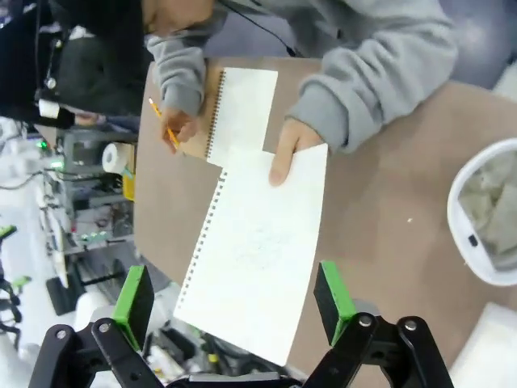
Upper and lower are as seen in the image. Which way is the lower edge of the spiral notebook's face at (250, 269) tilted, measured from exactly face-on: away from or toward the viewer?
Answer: toward
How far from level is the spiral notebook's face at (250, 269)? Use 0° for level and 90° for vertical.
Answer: 33°
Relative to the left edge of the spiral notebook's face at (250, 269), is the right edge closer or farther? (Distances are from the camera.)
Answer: closer
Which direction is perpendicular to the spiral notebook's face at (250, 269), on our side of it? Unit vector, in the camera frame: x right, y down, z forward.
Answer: x=-0.36, y=-0.40, z=-0.84
